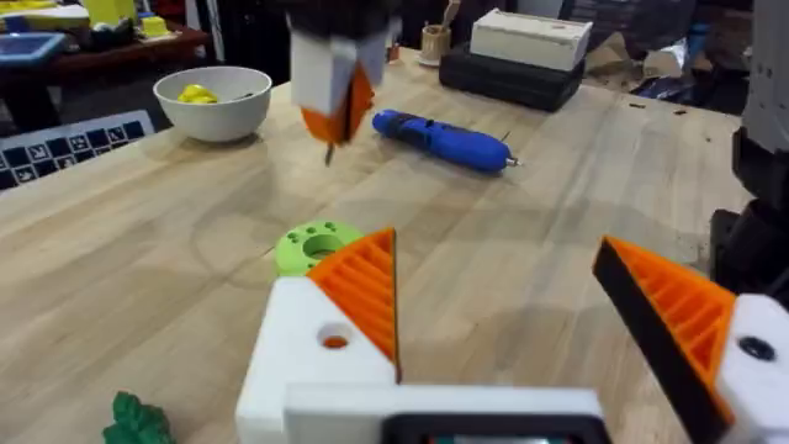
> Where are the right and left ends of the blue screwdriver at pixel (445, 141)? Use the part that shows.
(519, 165) and (373, 118)
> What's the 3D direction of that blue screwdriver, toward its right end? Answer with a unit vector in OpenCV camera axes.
[0.79, 0.36, -0.50]
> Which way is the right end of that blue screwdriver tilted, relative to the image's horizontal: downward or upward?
downward
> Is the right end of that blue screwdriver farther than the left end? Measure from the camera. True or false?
false
